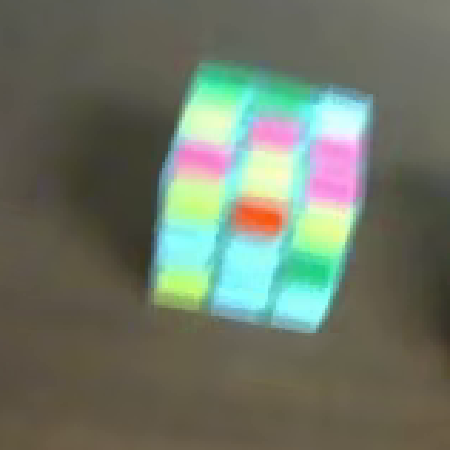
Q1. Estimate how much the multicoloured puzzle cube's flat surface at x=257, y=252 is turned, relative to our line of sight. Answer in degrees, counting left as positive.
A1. 12

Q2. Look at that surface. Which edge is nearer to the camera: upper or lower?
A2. Upper

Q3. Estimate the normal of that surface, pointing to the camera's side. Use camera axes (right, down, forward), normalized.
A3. x=-0.17, y=0.69, z=-0.70

